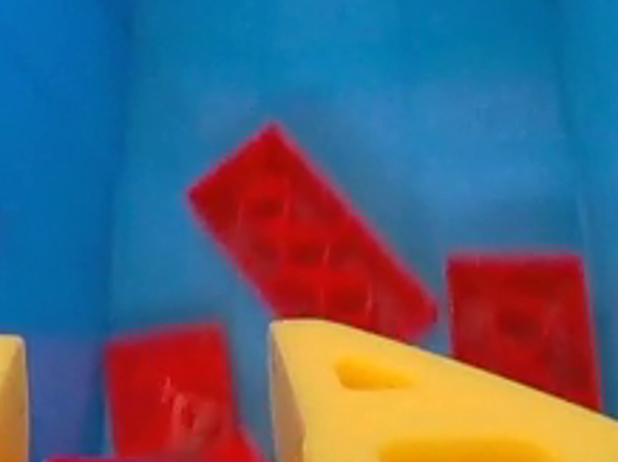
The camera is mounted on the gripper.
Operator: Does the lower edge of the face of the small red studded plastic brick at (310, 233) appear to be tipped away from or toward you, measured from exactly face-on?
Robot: toward
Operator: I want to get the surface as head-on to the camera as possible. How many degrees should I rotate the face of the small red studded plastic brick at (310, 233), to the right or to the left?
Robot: turn it right by 15°
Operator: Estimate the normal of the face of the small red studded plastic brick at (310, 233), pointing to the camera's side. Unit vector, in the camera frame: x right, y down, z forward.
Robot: x=-0.26, y=-0.19, z=-0.95
